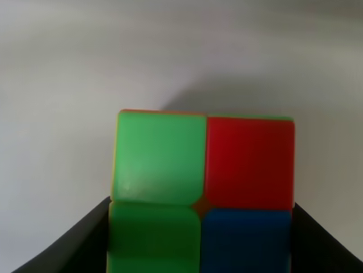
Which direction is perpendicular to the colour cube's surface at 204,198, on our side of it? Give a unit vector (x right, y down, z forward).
[-0.05, -0.01, -1.00]
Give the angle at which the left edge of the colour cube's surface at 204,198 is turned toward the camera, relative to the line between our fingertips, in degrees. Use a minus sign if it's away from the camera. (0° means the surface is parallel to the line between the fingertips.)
1
